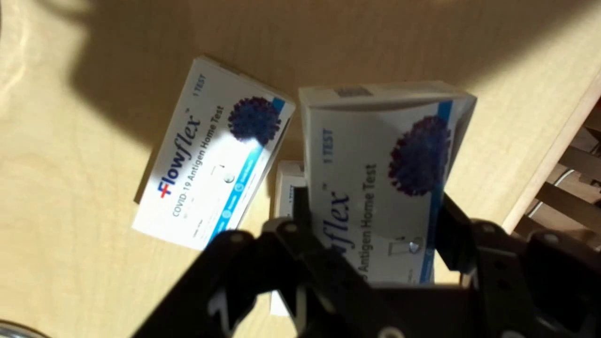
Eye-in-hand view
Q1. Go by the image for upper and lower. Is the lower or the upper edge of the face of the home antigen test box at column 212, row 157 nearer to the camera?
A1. Upper

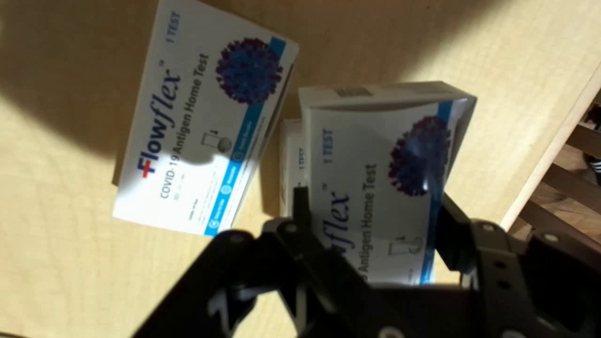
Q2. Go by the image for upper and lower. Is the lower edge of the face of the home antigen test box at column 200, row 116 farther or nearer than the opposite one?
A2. Farther

